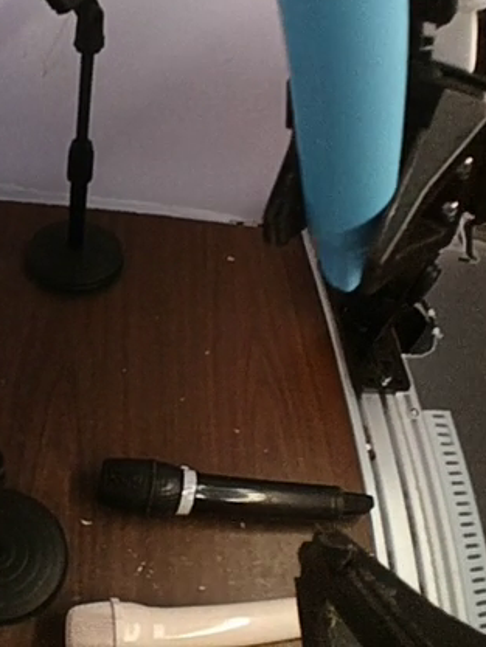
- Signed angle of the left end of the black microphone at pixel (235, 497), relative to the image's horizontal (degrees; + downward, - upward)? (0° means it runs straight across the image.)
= -6
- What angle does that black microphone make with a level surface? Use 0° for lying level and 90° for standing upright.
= 5°
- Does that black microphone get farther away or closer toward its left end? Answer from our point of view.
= Closer
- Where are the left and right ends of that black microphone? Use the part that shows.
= (99, 479) and (373, 506)
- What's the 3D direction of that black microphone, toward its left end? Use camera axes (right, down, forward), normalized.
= (-0.93, -0.17, -0.31)
